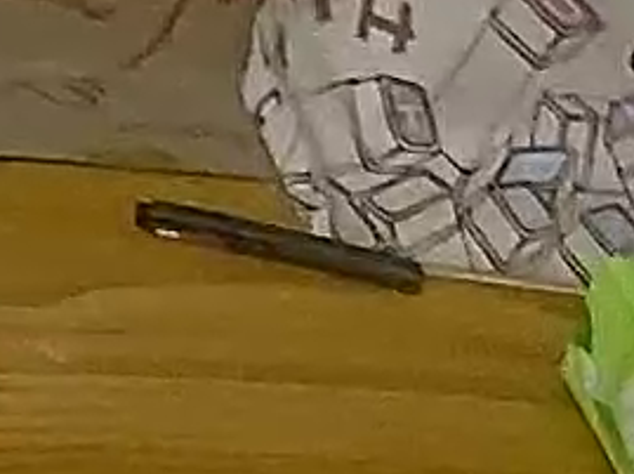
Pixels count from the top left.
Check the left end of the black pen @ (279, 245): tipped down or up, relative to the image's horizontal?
Up
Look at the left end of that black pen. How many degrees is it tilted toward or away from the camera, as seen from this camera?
Toward the camera by 5 degrees
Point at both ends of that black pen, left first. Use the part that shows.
(132, 212) and (425, 283)
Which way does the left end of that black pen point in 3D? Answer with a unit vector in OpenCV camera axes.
x=-0.97, y=-0.20, z=-0.10
